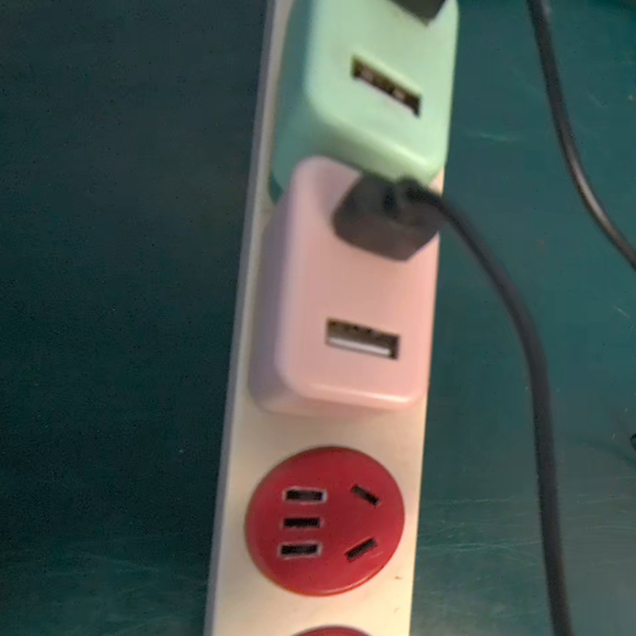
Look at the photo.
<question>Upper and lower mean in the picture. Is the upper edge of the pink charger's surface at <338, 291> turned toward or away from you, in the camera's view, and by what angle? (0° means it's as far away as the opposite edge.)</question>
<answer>away by 16 degrees</answer>
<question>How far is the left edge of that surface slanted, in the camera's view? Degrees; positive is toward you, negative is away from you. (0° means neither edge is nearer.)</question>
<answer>8</answer>
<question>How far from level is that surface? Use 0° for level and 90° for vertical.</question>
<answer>3 degrees</answer>
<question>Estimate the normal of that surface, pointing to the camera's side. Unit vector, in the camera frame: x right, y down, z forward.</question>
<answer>(0.09, -0.24, -0.97)</answer>
